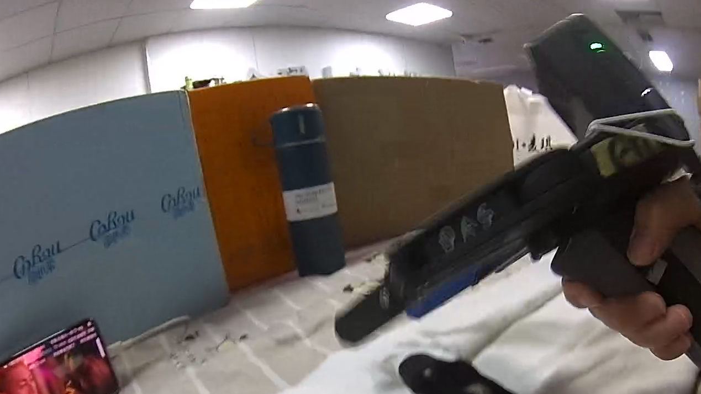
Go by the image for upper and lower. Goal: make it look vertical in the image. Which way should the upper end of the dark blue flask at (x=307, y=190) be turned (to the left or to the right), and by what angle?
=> turn it to the right by 9 deg
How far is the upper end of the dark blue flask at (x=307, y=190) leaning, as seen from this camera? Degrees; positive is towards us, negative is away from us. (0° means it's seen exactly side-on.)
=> 3
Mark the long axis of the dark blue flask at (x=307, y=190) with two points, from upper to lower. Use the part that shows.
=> (x=294, y=106) and (x=322, y=275)
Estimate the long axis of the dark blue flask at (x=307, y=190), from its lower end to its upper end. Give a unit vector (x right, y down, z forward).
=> (-0.14, -0.99, -0.08)
